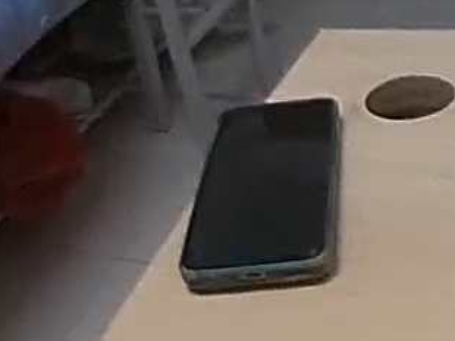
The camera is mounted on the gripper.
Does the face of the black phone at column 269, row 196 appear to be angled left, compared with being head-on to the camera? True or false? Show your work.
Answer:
Normal (right, down, forward): [-0.22, -0.84, -0.50]
Result: True.
